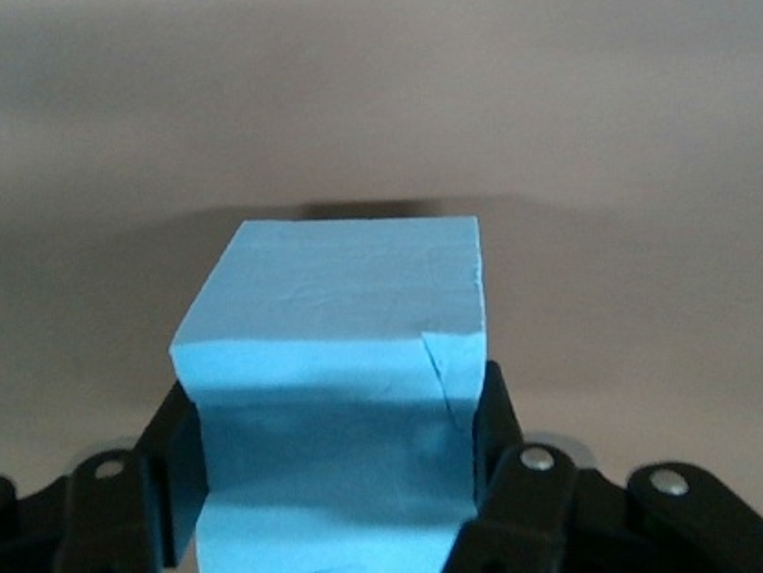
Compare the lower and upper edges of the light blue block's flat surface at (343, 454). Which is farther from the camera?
lower

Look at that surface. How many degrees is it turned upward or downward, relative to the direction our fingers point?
7 degrees down

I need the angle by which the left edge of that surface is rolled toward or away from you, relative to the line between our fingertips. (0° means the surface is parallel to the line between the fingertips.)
3 degrees away

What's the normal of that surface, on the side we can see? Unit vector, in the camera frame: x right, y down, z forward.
(-0.04, 0.43, -0.90)

